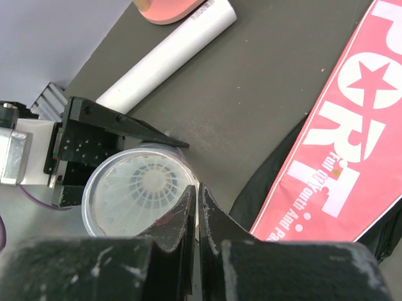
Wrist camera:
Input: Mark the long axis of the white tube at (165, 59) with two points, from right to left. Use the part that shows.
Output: (229, 4) and (105, 111)
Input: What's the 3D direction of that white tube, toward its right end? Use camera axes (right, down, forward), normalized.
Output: x=0.78, y=-0.60, z=-0.17
